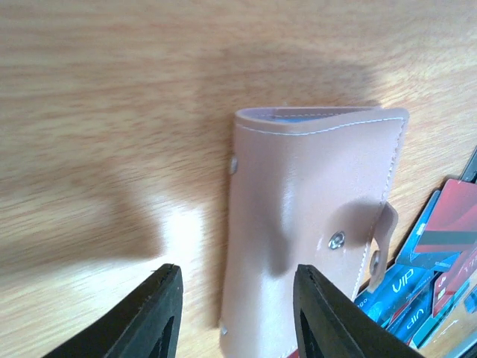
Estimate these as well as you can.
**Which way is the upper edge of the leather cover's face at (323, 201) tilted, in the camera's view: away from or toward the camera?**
Toward.

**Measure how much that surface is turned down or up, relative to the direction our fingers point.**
1° down.

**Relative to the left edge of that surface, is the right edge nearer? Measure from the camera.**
No.

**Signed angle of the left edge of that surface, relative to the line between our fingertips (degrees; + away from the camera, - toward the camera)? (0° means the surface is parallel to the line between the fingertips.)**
-32

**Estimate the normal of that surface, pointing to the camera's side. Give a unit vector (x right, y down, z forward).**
[0.52, 0.39, -0.76]

